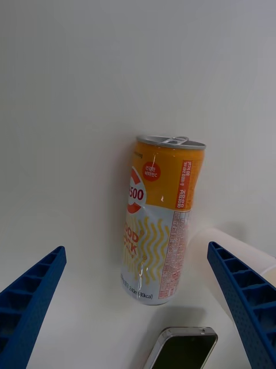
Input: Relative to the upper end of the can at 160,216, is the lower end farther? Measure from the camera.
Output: yes
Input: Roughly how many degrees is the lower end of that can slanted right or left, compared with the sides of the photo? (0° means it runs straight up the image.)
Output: left by 8 deg
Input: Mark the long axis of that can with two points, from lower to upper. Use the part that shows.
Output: 147,304 and 171,135
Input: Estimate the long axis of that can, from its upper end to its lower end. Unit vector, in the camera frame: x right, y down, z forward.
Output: x=-0.10, y=0.95, z=0.29
